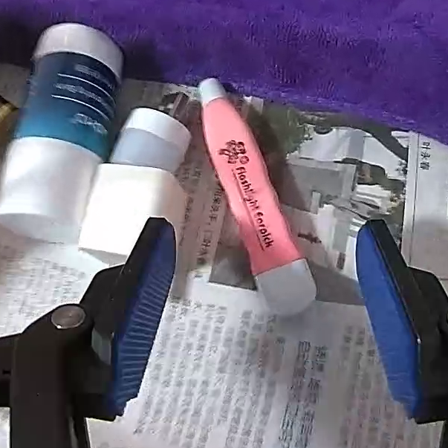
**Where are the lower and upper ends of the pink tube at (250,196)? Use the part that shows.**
(297,313) and (206,79)

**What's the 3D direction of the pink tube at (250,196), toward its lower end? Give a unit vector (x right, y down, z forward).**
[0.31, 0.89, -0.34]

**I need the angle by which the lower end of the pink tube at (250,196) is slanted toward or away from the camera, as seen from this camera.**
toward by 24 deg

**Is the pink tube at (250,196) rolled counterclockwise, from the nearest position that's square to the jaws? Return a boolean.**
true

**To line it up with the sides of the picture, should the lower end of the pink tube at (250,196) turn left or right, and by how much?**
turn it left by 21 deg

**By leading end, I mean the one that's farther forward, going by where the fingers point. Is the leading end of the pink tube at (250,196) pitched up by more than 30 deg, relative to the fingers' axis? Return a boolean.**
true

